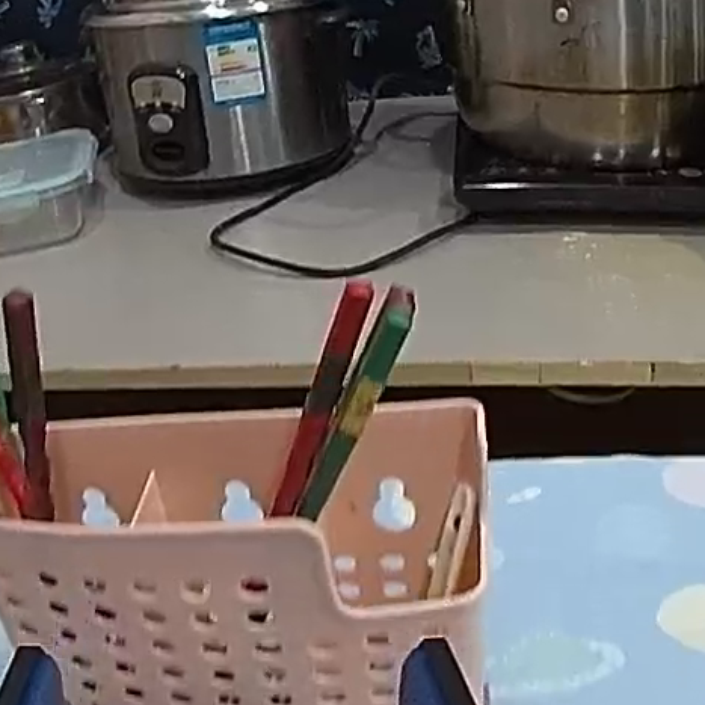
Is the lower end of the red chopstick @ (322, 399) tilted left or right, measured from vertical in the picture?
left
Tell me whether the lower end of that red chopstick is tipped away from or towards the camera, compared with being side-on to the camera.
away
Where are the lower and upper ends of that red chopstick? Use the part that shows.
(279, 519) and (364, 279)
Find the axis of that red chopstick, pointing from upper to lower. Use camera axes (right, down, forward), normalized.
(-0.29, 0.80, 0.53)
